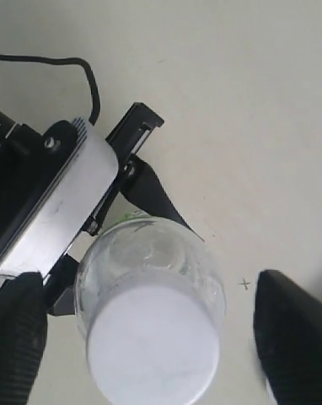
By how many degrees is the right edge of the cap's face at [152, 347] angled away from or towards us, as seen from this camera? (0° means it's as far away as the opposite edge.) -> 3 degrees towards.
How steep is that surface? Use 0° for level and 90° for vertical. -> 5 degrees.
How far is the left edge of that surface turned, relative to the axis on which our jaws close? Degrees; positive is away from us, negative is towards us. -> 5
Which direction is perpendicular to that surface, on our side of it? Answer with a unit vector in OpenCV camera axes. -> [-0.03, -0.08, -1.00]
